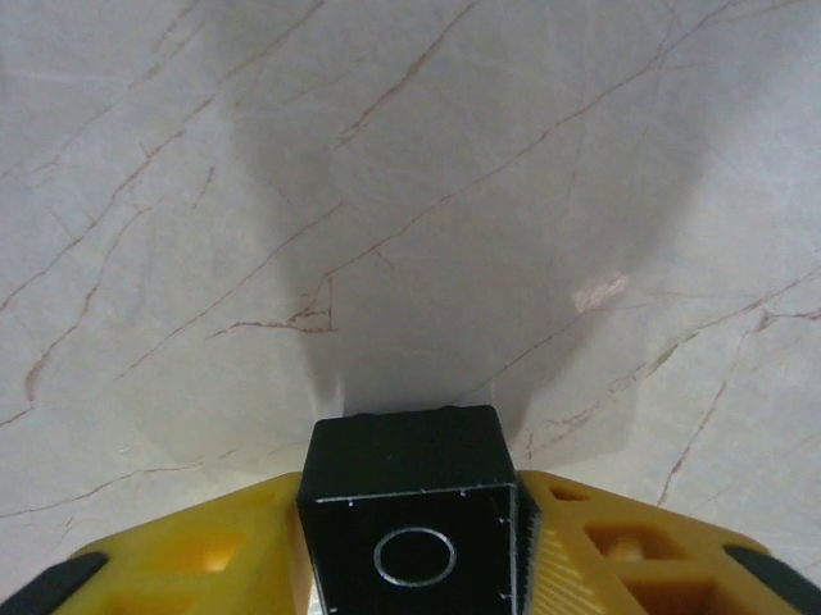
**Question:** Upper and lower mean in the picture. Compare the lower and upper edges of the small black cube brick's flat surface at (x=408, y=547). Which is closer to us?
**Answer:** Upper

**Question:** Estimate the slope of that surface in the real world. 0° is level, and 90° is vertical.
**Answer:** 5°

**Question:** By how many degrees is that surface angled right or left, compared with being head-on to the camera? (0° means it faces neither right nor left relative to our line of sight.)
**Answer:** Right by 1°

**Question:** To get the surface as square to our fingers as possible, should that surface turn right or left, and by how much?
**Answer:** Turn it left by 1°

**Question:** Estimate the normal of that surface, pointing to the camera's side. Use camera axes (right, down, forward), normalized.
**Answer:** [0.02, 0.29, -0.96]

